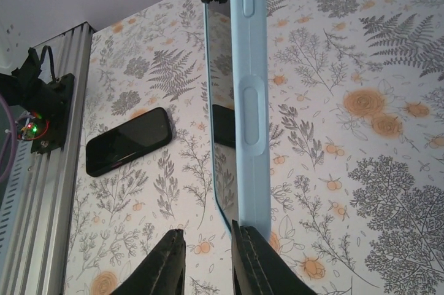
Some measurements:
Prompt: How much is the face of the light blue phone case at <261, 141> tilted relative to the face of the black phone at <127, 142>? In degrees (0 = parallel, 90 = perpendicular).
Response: 45 deg

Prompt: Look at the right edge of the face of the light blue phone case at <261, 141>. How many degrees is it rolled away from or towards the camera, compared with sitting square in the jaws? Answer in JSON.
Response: {"direction": "away", "degrees": 11}

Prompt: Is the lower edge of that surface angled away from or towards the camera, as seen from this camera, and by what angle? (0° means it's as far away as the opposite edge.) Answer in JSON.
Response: {"direction": "away", "degrees": 5}

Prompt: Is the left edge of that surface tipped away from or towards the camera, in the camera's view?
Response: towards

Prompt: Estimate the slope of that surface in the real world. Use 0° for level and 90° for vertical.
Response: 46 deg

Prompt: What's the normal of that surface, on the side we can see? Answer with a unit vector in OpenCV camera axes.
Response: (0.21, 0.10, -0.97)

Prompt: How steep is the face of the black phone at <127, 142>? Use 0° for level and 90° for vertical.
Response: 1 deg

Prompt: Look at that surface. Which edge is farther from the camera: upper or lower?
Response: the upper edge

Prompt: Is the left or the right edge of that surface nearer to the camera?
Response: the right edge

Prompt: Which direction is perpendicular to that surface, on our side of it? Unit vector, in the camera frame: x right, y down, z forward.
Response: (-0.27, -0.48, -0.83)

